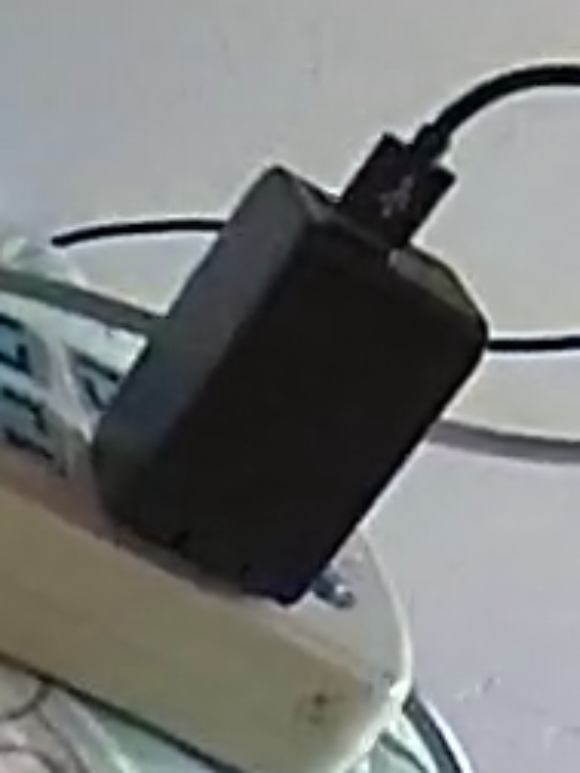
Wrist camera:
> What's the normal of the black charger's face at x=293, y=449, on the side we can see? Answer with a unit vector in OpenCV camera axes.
x=0.13, y=0.39, z=-0.91
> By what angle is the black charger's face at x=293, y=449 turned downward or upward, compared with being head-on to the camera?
down by 24°
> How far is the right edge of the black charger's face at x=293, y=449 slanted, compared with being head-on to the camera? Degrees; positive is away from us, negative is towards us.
8
